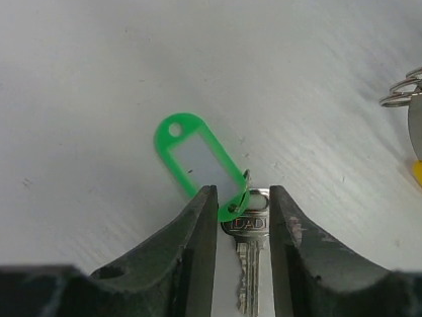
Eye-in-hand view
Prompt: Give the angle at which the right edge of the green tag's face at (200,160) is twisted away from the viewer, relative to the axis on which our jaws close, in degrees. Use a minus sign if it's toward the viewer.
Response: 8

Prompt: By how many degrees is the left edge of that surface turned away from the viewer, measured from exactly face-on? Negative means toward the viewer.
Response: -2

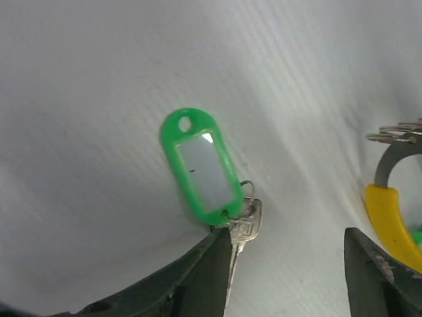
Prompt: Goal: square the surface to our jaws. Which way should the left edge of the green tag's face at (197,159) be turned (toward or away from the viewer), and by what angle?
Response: turn it away from the viewer by 35 deg

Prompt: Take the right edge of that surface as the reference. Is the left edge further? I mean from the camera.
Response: no

